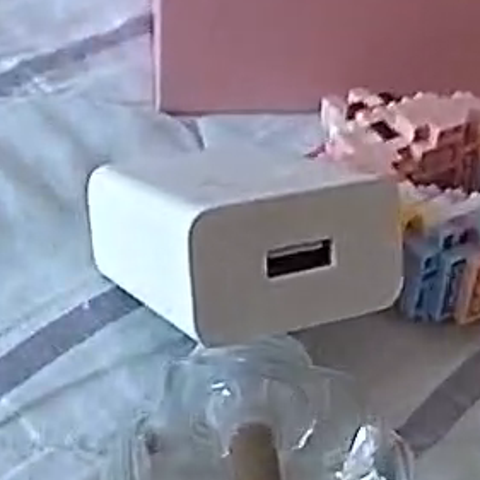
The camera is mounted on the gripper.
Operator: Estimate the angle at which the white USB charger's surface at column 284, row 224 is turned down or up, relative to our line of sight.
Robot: Down by 11 degrees
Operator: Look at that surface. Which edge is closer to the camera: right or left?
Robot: Left
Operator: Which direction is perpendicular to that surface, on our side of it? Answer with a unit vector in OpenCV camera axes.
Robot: [0.43, 0.19, -0.88]
